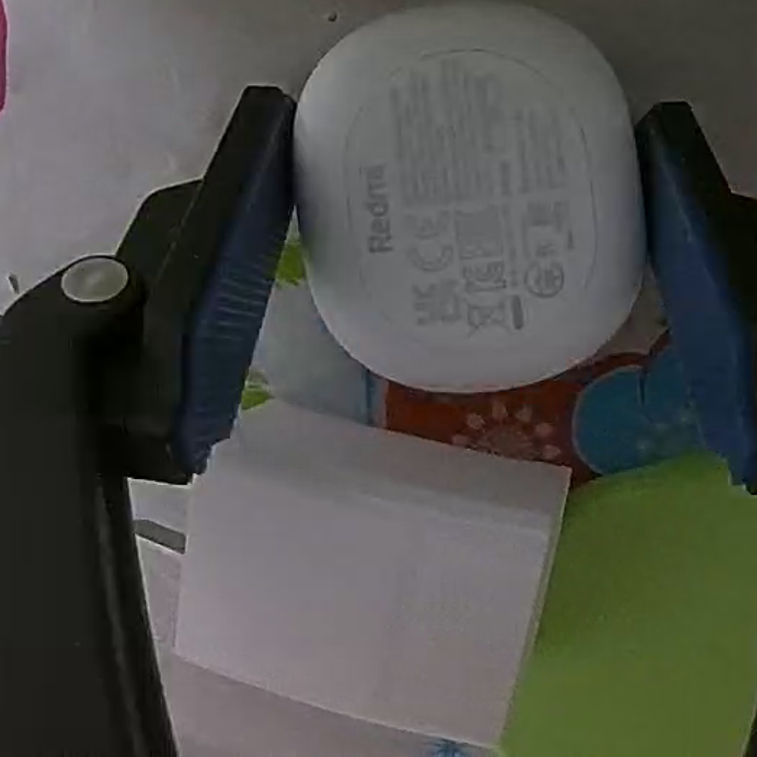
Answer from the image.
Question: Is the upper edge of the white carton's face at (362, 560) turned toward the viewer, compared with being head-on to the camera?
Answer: Yes

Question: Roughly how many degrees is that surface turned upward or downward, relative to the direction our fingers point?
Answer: 33° up

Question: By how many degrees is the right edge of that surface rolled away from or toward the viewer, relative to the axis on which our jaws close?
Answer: 8° toward

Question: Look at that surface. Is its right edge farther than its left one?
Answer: No

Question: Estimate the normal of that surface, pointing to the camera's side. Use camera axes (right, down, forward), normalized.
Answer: x=-0.21, y=0.23, z=-0.95

